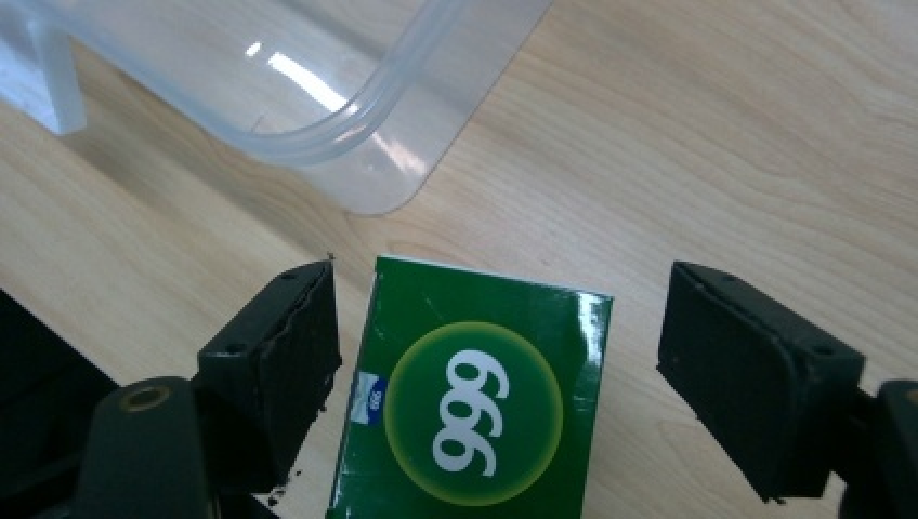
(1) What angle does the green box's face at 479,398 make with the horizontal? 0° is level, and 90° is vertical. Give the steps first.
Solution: Normal (right, down, forward): (-0.07, -0.15, -0.99)
Up: (-0.08, -0.15, -0.99)
Result: 1 deg
